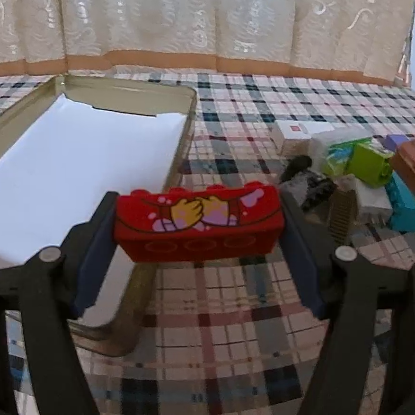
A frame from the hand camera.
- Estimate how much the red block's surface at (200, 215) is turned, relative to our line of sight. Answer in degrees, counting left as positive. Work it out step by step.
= Normal (right, down, forward): x=-0.01, y=-0.46, z=-0.89
Result: 2
